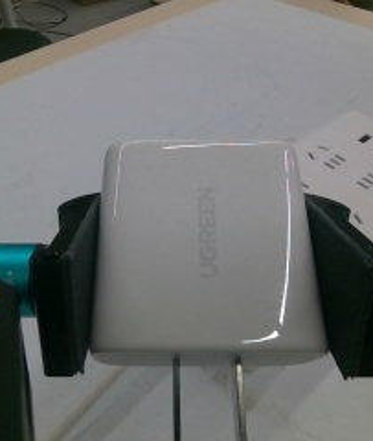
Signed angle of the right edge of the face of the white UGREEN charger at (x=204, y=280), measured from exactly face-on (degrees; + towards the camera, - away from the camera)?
-3

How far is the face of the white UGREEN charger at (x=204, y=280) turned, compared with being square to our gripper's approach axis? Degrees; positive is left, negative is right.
4

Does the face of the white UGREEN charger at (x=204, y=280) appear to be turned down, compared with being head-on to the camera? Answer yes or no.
No.

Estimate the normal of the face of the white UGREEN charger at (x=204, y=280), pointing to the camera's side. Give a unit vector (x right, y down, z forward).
x=0.00, y=-0.40, z=-0.91

